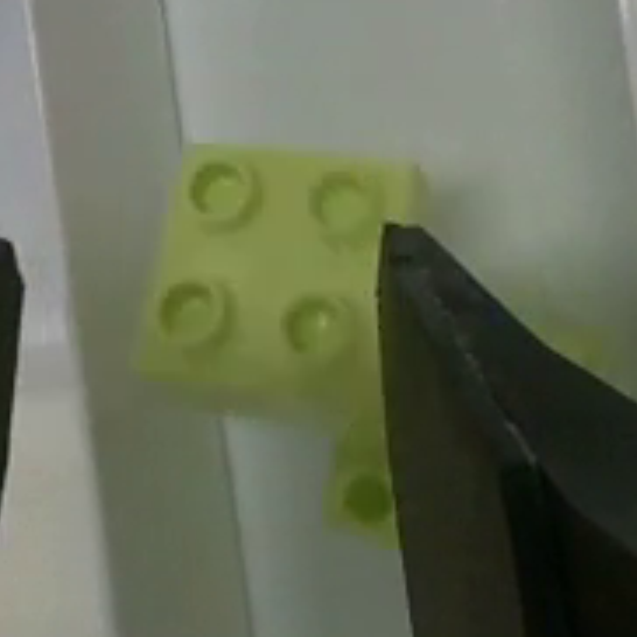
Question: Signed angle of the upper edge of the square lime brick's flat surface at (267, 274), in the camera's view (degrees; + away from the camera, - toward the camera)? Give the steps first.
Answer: Normal (right, down, forward): (-0.26, -0.04, -0.96)
Result: 4

